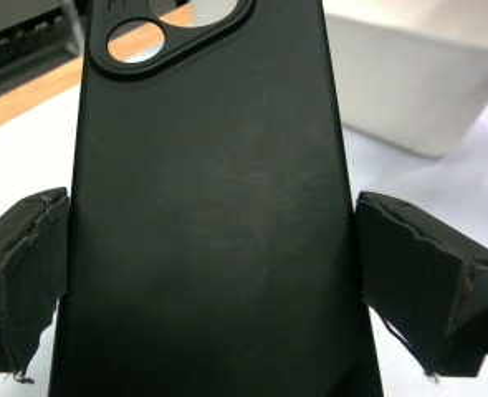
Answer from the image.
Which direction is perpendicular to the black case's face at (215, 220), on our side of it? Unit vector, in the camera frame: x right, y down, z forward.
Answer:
(0.17, -0.29, -0.94)
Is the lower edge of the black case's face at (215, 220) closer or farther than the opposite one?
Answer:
Closer.
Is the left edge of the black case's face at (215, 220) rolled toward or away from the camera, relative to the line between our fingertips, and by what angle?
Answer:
0°.
